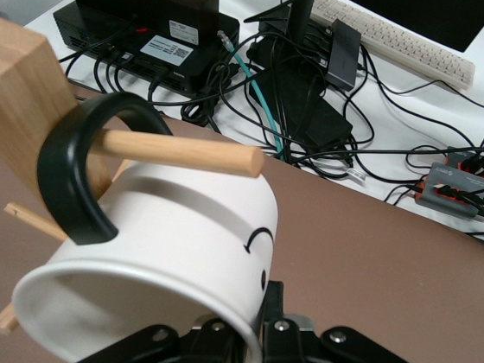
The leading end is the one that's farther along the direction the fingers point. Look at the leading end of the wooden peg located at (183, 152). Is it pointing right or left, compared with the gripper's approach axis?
left

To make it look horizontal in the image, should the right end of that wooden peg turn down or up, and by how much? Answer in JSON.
{"turn": "up", "degrees": 8}

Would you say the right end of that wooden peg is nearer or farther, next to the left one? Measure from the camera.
nearer

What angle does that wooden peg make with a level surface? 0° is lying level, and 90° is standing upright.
19 degrees

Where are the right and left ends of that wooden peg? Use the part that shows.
(264, 164) and (91, 140)

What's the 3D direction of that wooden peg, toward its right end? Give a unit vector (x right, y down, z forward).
(0.90, 0.14, -0.40)

